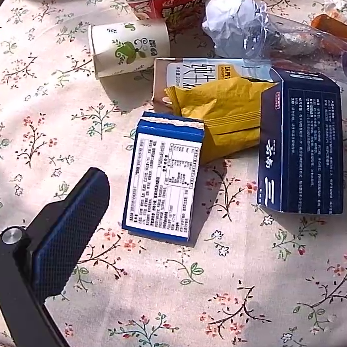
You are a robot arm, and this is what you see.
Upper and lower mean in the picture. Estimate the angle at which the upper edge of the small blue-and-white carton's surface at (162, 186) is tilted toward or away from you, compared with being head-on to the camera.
toward by 3 degrees

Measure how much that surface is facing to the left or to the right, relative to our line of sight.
left by 11 degrees

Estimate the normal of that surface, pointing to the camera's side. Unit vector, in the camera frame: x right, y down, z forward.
(-0.15, 0.01, -0.99)

